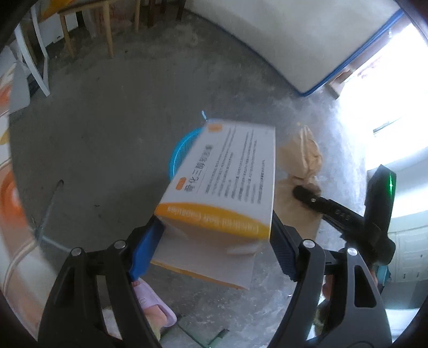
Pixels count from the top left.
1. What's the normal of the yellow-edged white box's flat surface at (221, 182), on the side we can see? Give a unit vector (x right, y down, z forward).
x=-0.06, y=-0.72, z=-0.69
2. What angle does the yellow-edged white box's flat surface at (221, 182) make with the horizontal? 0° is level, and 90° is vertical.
37 degrees.
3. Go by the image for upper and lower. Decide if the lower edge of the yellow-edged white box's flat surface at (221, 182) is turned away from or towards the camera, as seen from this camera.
Towards the camera.
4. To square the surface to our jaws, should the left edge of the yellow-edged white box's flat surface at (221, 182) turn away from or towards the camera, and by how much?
Turn it 4 degrees towards the camera.
